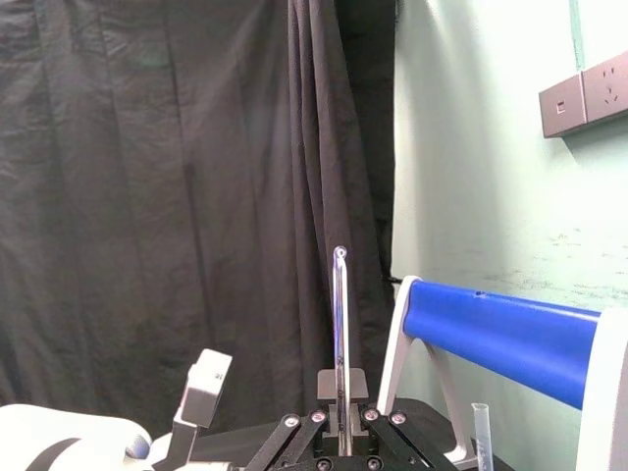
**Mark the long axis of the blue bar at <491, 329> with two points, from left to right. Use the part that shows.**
<406, 302> and <594, 363>

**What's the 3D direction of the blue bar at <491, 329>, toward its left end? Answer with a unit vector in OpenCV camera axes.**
(-0.26, 0.01, 0.97)

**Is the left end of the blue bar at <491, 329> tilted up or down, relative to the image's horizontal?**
up

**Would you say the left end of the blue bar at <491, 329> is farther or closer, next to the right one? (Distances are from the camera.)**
farther

